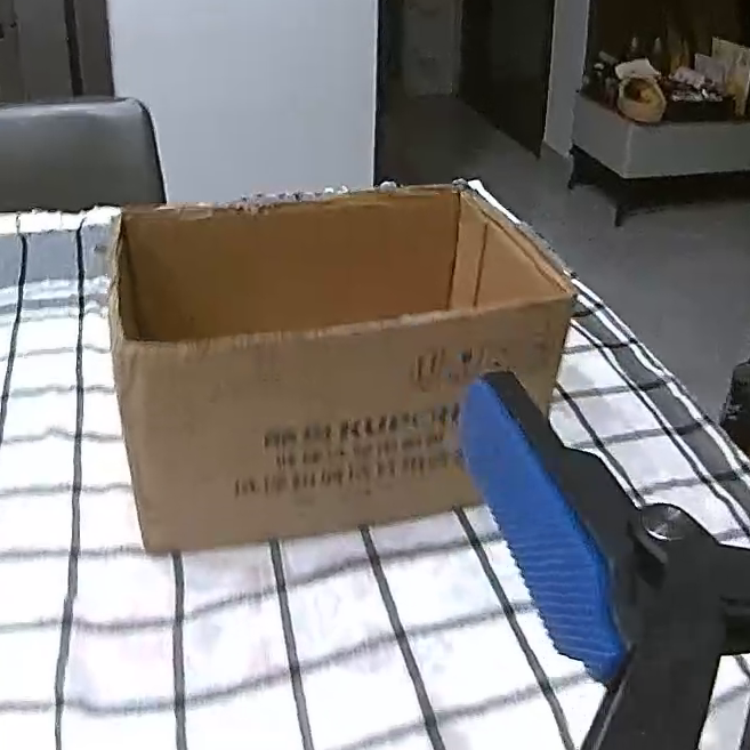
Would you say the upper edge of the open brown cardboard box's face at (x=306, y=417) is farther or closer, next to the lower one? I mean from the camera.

closer

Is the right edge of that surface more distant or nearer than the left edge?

more distant

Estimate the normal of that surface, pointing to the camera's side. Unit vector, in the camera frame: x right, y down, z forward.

x=0.29, y=0.62, z=-0.73

